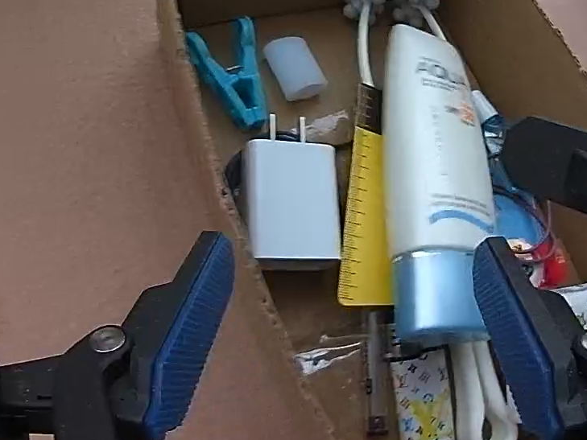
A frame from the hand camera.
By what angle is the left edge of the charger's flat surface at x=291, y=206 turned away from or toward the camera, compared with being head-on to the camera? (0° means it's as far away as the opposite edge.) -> 13 degrees toward
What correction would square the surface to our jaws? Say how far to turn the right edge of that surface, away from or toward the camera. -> turn it 18 degrees toward the camera
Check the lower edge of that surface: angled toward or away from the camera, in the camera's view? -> toward
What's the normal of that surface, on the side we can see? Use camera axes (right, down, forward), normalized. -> x=0.21, y=-0.30, z=-0.93
